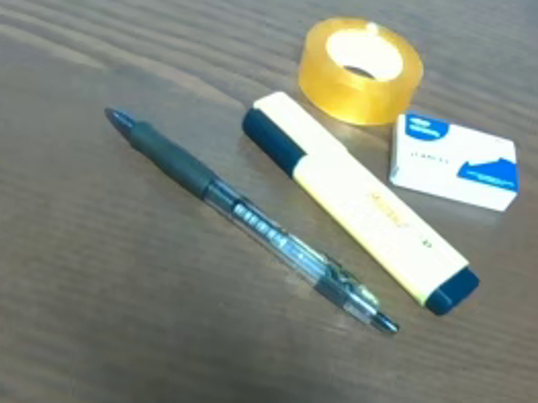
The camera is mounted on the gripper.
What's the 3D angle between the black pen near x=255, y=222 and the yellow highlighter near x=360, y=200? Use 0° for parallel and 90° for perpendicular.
11°

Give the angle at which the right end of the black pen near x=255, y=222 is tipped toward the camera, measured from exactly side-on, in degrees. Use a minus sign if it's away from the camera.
17

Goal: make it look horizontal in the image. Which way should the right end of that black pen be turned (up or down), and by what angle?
turn it 37° up

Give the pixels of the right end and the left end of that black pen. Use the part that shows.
x=396, y=330 and x=106, y=110

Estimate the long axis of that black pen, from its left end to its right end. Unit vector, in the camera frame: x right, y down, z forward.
(0.77, 0.57, -0.28)

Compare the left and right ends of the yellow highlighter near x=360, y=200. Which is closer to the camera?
the right end

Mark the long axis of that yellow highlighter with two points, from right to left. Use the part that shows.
x=461, y=301 and x=257, y=99

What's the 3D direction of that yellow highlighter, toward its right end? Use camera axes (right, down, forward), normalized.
(0.64, 0.67, -0.38)

